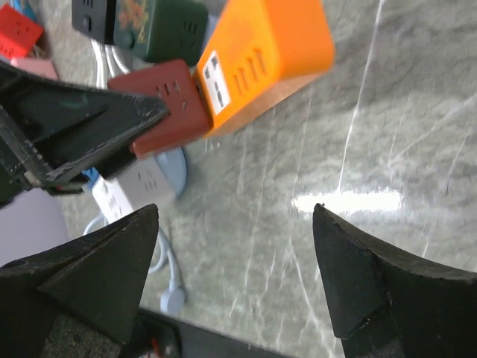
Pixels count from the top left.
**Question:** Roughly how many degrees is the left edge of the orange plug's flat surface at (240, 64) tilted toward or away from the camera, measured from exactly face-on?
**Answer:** 64 degrees away

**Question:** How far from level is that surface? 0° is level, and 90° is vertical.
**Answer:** 29 degrees

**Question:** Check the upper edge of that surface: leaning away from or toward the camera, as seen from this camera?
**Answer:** toward

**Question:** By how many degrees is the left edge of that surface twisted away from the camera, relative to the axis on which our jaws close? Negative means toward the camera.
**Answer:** 61

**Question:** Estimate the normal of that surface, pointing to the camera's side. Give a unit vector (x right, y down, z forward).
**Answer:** [-0.89, 0.28, -0.36]

